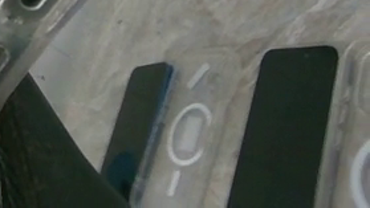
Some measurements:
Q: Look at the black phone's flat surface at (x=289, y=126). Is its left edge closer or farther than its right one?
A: farther
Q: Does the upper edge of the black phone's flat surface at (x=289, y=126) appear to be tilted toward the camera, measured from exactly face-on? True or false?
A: false
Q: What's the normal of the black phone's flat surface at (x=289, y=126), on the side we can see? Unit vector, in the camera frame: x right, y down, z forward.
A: (-0.74, -0.41, -0.53)
